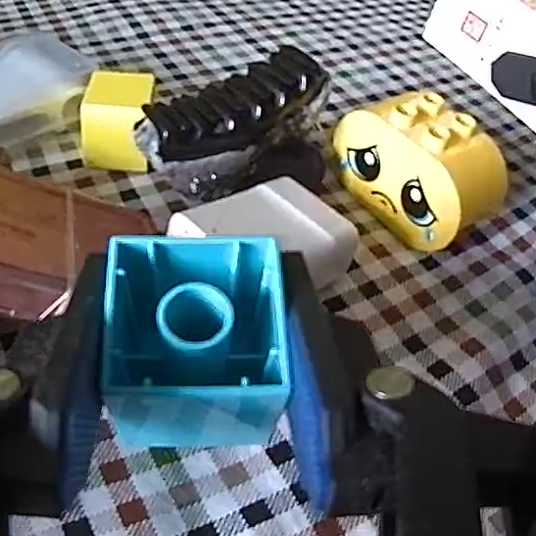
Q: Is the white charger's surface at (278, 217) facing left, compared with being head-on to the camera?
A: no
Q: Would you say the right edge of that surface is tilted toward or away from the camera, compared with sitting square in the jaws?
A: away
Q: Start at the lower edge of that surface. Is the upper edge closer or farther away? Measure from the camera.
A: farther away
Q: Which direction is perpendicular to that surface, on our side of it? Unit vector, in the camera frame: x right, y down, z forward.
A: [0.23, -0.70, -0.67]
